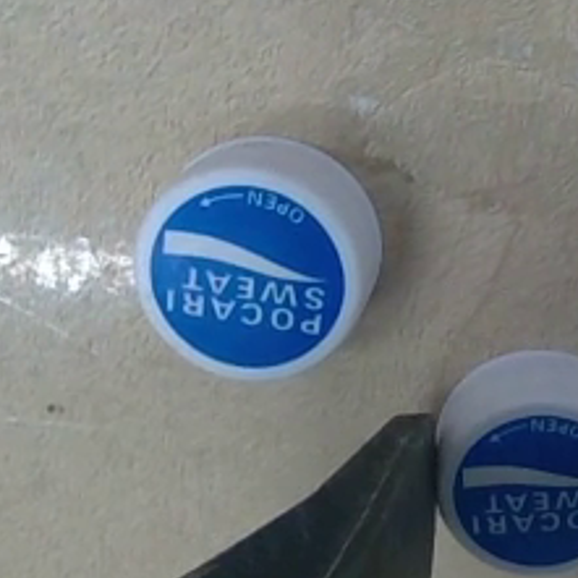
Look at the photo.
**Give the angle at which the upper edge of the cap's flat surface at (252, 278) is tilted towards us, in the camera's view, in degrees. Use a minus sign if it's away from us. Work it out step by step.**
Normal (right, down, forward): x=-0.18, y=0.33, z=-0.93
Result: 19

